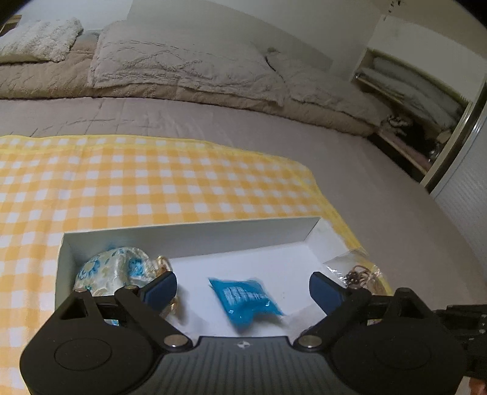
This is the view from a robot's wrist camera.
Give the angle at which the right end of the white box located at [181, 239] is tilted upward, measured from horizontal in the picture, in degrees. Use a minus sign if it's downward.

4

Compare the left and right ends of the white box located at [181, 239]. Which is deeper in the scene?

The right end.

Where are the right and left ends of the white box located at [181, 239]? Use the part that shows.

[320, 229] and [44, 246]

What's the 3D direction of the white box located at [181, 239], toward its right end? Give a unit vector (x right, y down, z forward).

[0.83, 0.03, 0.55]

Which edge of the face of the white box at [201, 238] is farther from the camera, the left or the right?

The right edge.

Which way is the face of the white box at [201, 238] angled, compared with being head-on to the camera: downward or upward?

Downward.

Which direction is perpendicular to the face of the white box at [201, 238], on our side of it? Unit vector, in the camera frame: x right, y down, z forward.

[0.46, 0.51, -0.73]

